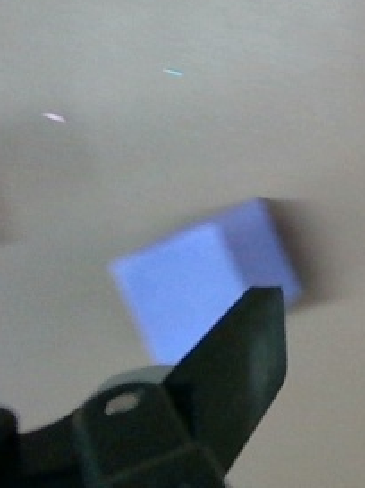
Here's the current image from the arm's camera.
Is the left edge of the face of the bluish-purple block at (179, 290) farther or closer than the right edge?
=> farther
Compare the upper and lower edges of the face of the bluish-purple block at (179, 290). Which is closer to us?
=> upper
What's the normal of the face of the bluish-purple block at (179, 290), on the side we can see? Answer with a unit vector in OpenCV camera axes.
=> [-0.42, 0.26, -0.87]
